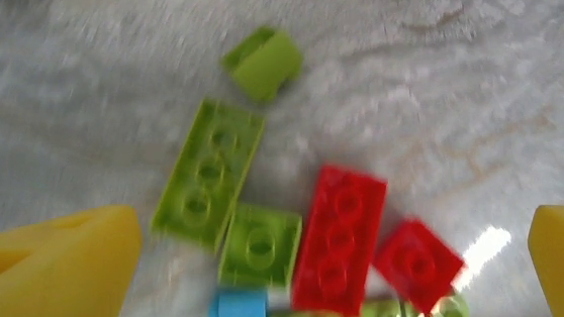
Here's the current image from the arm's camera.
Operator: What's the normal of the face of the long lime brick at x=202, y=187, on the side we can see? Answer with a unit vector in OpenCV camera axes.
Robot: [0.01, 0.01, -1.00]
